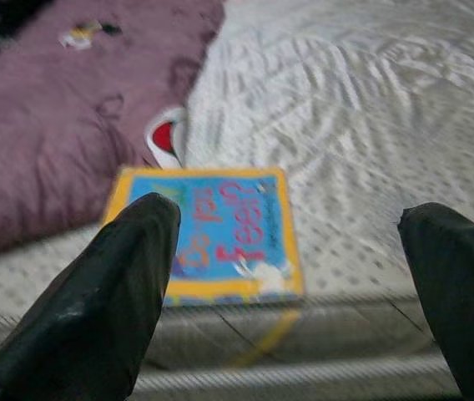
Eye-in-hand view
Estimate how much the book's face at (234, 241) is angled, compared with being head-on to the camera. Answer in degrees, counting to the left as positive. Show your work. Normal (right, down, forward): x=-0.01, y=-0.68, z=-0.73
Result: 1
